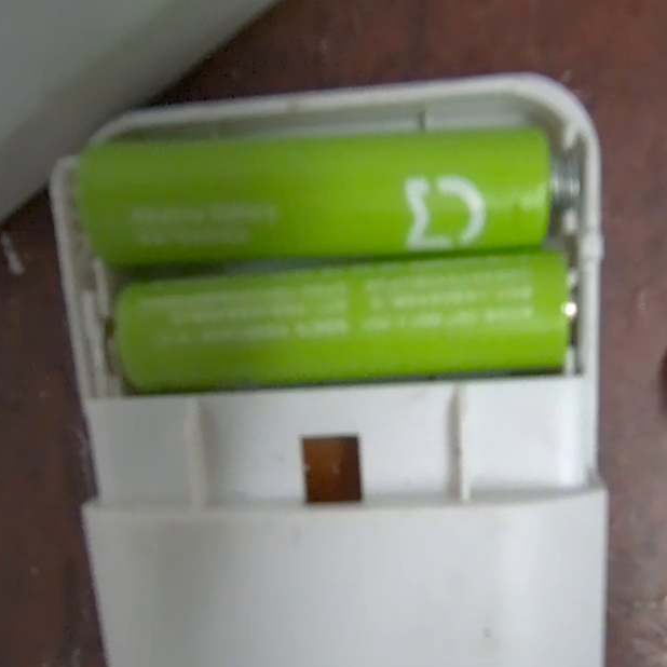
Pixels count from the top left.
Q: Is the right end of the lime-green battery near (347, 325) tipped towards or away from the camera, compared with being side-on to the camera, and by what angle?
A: towards by 6 degrees
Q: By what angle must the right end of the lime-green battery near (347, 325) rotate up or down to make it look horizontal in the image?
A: turn it down by 6 degrees
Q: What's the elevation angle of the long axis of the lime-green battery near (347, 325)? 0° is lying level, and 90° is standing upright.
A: 3 degrees
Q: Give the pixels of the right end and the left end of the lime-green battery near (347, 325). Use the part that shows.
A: (574, 300) and (116, 351)
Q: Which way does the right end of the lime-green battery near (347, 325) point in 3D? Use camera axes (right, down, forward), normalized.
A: [0.99, -0.11, -0.12]
